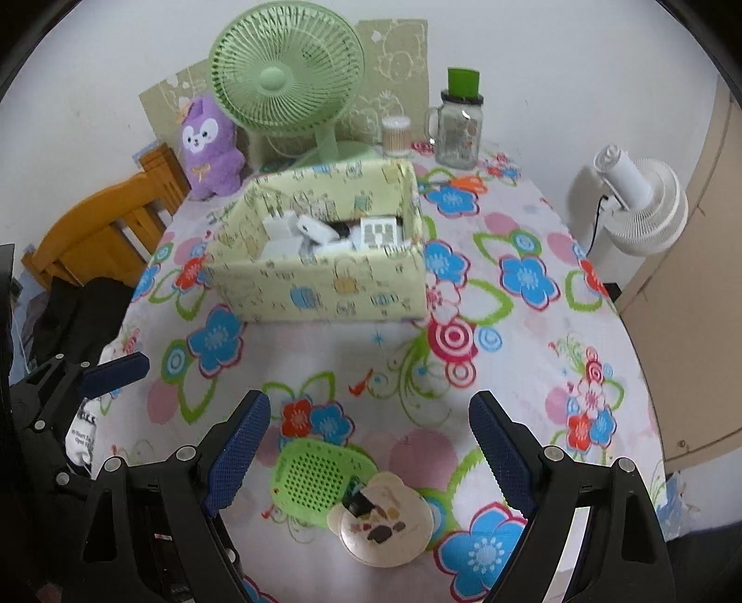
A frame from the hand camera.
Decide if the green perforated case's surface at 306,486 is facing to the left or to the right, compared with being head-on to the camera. left
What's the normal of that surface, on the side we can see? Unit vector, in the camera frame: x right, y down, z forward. x=-0.09, y=-0.56, z=-0.82
